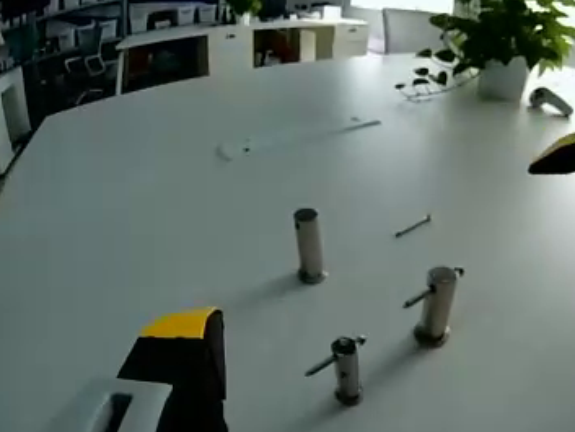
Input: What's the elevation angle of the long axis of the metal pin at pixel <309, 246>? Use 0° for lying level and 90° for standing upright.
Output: 89 deg
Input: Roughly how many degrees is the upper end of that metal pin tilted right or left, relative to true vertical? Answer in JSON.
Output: {"direction": "none", "degrees": 0}
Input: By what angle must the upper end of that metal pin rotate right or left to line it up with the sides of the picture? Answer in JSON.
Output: {"turn": "right", "degrees": 6}
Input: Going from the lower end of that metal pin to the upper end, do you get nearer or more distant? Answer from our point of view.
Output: nearer
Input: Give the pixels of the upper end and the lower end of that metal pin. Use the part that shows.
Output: <305, 209> and <313, 283>
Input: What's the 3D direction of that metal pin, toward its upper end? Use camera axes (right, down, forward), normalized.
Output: x=-0.09, y=-0.82, z=-0.56
